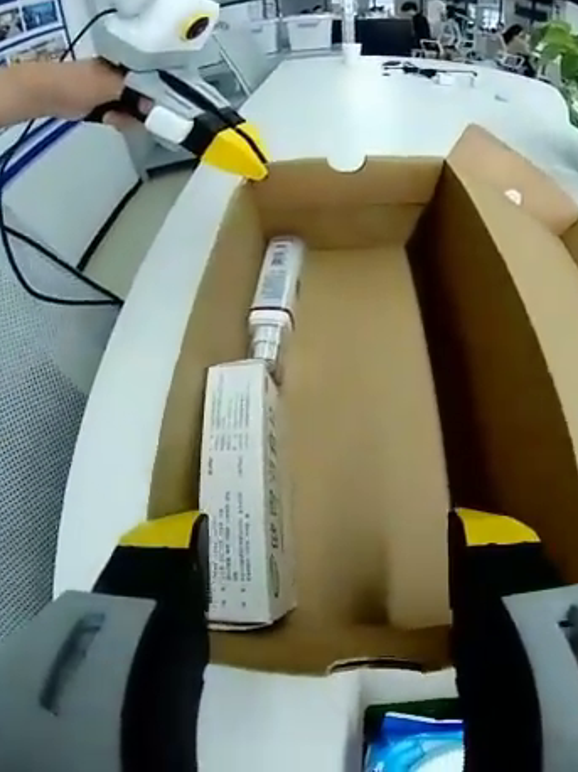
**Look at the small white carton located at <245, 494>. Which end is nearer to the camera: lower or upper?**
Lower

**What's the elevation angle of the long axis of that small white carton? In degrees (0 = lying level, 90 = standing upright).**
2 degrees

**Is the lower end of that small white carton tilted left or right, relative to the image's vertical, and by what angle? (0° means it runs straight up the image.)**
3 degrees right

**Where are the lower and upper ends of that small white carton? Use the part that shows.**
<256, 627> and <242, 359>

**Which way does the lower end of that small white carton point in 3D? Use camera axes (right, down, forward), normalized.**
(0.06, 0.88, -0.47)

